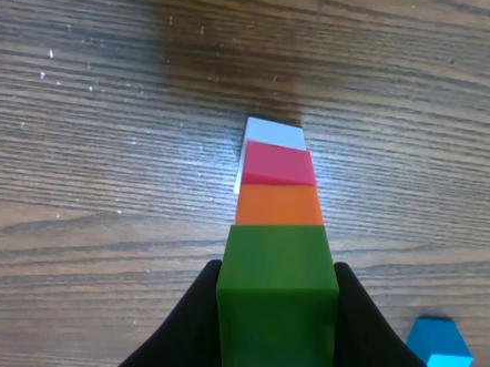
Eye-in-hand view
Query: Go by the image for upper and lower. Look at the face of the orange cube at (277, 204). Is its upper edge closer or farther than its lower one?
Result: farther
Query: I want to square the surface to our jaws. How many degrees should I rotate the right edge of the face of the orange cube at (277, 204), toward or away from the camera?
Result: turn it 1° toward the camera
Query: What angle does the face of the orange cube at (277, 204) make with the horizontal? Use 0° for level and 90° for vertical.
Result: 87°
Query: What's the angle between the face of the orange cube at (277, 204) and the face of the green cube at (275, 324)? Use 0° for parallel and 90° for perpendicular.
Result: 71°
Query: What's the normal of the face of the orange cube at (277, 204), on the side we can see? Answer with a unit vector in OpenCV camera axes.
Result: [-0.01, -0.85, -0.53]
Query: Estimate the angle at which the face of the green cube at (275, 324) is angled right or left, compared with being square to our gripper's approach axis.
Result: 0°
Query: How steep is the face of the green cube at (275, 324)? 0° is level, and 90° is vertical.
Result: 15°
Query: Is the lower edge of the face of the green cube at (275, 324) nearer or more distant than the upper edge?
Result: more distant
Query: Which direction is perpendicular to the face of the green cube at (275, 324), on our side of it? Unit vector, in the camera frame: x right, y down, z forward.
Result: [-0.10, 0.23, -0.97]
